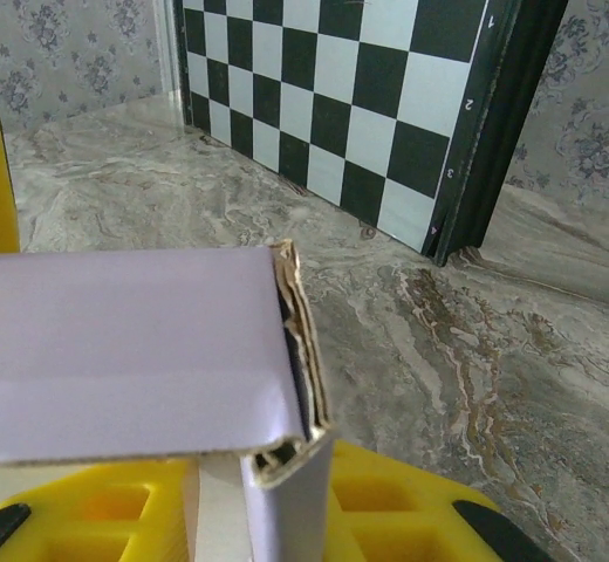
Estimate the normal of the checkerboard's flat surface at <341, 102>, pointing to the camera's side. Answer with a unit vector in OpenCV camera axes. (-0.76, 0.36, -0.54)
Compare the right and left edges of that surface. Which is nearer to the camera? The right edge
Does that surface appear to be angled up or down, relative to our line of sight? Down
